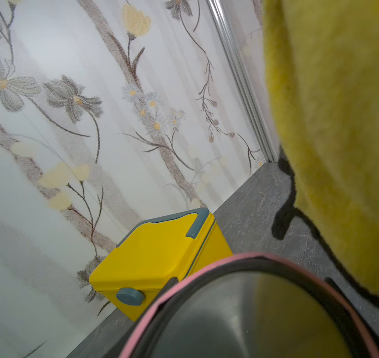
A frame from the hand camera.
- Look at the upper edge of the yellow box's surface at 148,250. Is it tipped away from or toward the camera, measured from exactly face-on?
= away
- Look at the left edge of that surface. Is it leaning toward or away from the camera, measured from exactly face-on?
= away
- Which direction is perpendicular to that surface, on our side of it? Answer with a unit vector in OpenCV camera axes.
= x=-0.47, y=-0.83, z=-0.31
